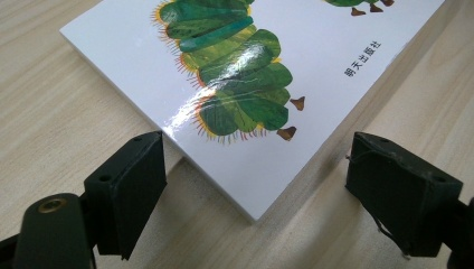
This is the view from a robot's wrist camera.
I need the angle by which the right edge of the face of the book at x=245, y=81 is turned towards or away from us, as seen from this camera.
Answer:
Away by 3°.
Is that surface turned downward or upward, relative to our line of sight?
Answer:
Up.
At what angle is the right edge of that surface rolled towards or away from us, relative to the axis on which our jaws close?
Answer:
Away by 1°.
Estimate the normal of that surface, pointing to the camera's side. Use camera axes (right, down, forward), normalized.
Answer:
x=0.02, y=-0.37, z=-0.93
